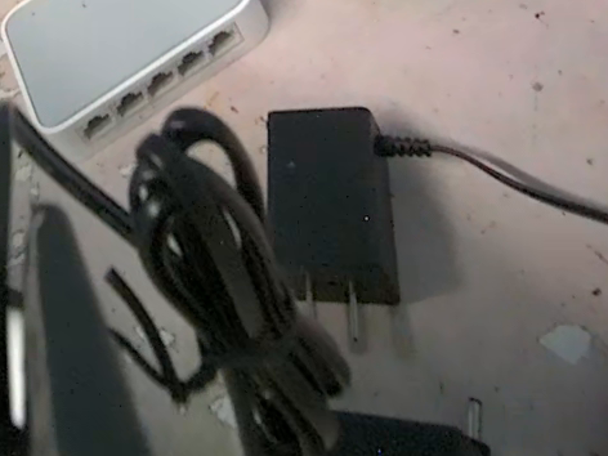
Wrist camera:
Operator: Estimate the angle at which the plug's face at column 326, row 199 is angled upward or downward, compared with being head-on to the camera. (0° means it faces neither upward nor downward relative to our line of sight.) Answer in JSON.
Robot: {"direction": "up", "degrees": 26}
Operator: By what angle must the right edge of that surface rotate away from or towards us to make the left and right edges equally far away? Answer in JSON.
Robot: {"turn": "away", "degrees": 15}
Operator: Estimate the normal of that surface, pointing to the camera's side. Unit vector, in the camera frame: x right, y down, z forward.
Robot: (-0.25, -0.41, -0.88)
